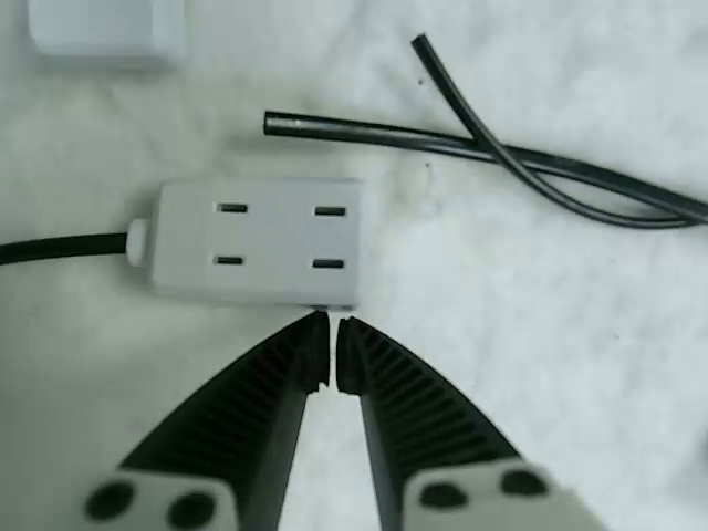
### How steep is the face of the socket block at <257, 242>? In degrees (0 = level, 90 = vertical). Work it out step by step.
Normal (right, down, forward): x=-0.02, y=0.03, z=-1.00
Up: x=-0.01, y=0.14, z=-0.99
Result: 7 degrees.

